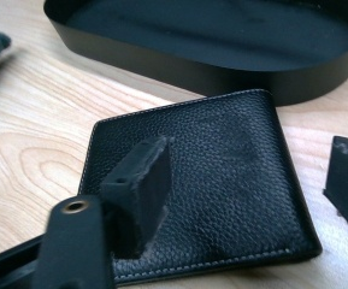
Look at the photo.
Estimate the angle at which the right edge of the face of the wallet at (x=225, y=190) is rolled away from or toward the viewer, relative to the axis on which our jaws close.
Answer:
Toward the viewer by 9 degrees
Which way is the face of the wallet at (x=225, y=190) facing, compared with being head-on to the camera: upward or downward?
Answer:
Upward
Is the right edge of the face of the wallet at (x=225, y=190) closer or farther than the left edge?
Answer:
Closer
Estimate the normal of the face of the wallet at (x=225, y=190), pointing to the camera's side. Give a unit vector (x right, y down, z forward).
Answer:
(-0.30, -0.54, -0.78)
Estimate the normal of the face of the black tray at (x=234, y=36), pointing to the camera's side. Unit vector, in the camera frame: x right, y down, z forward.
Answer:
(-0.25, -0.59, -0.77)
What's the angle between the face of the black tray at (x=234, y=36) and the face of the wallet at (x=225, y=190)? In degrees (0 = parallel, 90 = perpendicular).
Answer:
5 degrees
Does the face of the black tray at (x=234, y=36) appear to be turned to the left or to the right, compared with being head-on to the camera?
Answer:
To the left
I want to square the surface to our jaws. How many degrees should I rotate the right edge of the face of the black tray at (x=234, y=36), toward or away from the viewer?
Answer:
Turn it away from the viewer by 6 degrees
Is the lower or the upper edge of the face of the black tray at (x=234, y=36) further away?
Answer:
The upper edge
